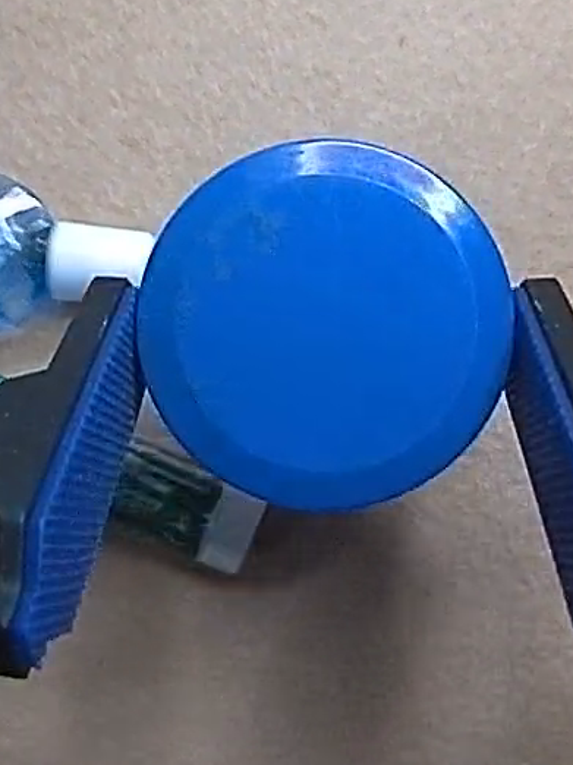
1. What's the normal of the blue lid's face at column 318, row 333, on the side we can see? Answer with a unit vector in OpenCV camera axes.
(-0.07, 0.10, -0.99)
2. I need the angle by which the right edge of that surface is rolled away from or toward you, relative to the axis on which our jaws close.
Toward by 2°
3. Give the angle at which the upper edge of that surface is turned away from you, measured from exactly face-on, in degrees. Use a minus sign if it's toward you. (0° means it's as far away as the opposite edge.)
-3
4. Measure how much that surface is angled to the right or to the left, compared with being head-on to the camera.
Left by 2°
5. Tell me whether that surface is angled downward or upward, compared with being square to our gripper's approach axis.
Up
